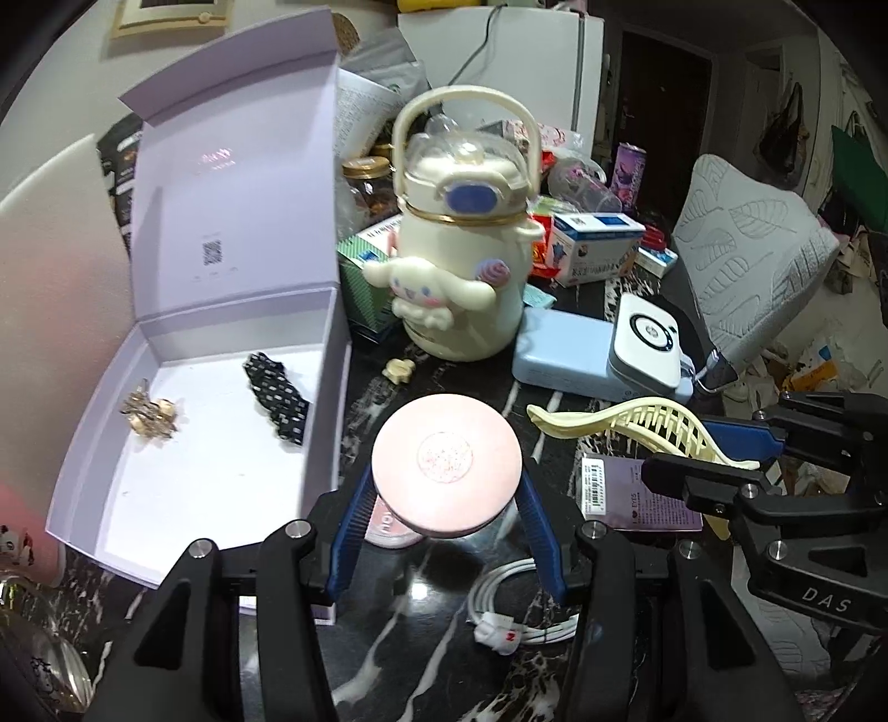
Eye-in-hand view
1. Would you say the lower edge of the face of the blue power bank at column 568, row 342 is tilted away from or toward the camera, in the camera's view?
toward
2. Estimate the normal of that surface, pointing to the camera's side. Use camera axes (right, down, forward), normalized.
(0.00, -0.69, -0.72)
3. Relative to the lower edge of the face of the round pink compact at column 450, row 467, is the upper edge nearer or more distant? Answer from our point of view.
more distant
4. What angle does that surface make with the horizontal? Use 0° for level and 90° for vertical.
8 deg
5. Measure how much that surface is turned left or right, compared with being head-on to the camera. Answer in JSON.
{"direction": "right", "degrees": 2}
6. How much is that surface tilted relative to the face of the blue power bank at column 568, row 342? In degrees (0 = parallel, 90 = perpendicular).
7 deg
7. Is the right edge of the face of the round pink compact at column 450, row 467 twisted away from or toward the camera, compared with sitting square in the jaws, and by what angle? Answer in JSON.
{"direction": "none", "degrees": 0}
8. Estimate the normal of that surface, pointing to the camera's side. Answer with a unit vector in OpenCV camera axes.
(0.02, -0.59, -0.81)
